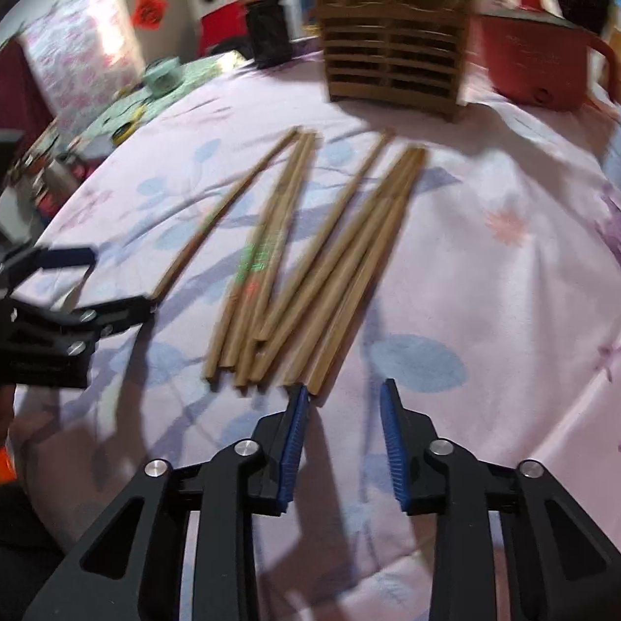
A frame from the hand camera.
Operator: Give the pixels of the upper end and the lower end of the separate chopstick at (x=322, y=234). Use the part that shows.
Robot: (x=390, y=131) and (x=261, y=341)
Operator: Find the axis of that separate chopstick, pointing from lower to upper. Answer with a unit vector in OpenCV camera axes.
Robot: (0.42, -0.82, 0.39)
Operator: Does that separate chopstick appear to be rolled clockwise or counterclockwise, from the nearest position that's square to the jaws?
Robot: CW
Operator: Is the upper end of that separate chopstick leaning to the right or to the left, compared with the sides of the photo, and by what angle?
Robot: 32° right
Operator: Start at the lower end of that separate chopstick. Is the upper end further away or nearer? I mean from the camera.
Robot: further away
